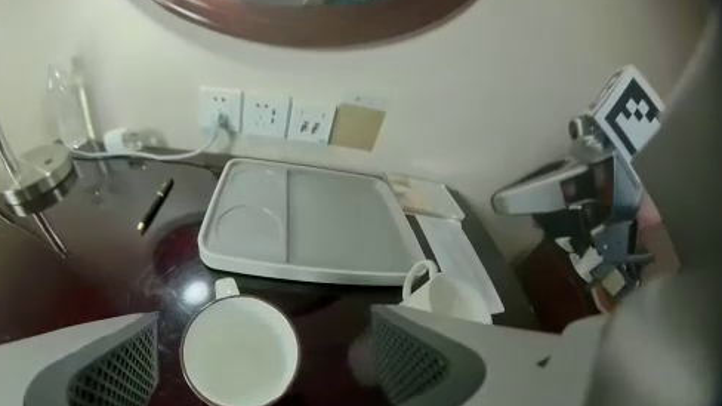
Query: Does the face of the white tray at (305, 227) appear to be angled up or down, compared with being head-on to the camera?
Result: Up
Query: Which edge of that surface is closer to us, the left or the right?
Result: Left
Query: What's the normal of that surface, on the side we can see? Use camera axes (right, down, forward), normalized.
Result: (0.40, -0.73, -0.56)
